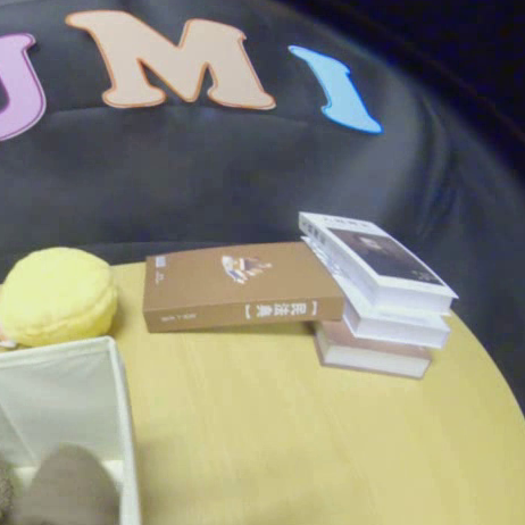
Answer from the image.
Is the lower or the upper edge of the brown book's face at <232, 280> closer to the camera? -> The lower edge.
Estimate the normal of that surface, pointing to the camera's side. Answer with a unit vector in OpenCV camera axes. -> (-0.03, -0.87, -0.49)
